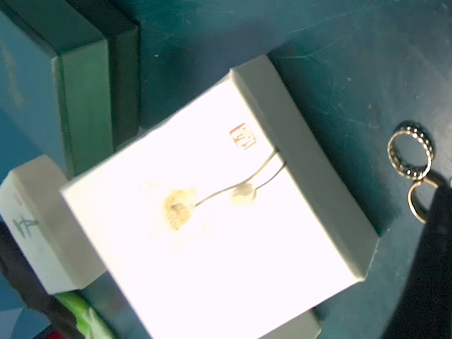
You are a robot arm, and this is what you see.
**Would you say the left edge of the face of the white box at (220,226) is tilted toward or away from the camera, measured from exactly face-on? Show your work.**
Normal (right, down, forward): x=-0.57, y=0.38, z=-0.73
Result: Away from the camera.

